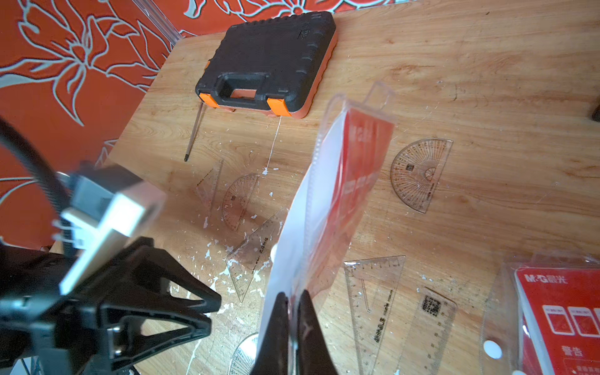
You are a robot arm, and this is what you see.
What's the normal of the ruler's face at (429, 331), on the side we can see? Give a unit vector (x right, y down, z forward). x=-0.36, y=-0.37, z=-0.86
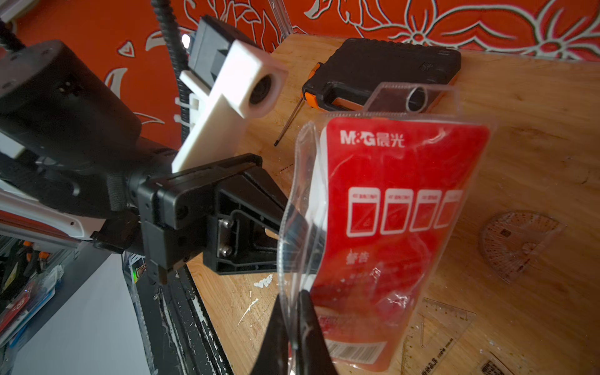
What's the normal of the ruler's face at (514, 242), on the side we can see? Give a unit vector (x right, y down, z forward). x=-0.37, y=-0.49, z=-0.79
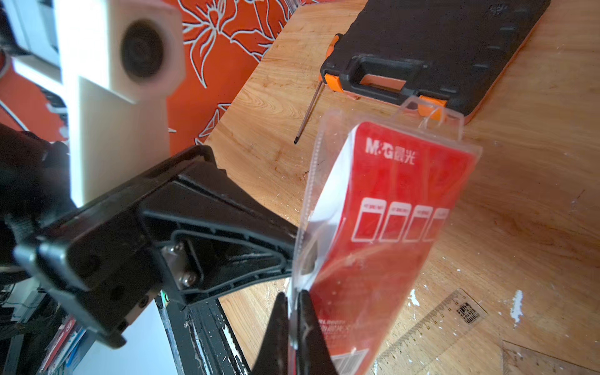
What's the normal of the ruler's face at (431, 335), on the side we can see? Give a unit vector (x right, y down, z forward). x=-0.49, y=-0.39, z=-0.78
